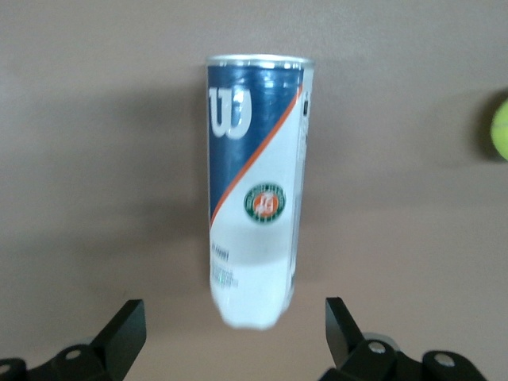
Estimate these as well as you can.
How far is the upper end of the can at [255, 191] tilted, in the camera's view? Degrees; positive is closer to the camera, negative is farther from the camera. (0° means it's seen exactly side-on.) 21
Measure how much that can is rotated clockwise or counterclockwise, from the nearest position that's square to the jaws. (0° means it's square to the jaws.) 3 degrees clockwise
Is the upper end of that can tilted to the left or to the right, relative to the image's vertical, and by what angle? 2 degrees to the right
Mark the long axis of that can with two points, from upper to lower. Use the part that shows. [260, 54] and [250, 328]
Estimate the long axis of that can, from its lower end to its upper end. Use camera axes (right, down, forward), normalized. x=0.04, y=-0.95, z=-0.30
